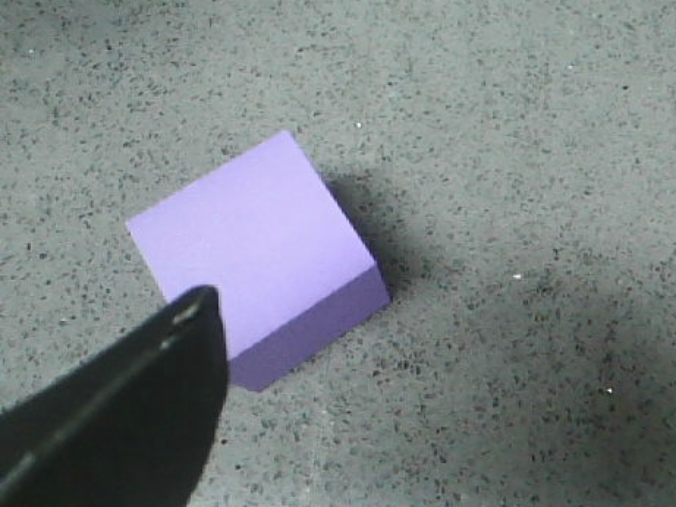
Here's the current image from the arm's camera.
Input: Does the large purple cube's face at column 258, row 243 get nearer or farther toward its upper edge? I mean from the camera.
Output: Farther.
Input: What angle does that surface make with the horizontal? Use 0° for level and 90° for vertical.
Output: 1 degree.
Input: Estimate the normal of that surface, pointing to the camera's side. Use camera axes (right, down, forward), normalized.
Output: (-0.14, -0.25, -0.96)
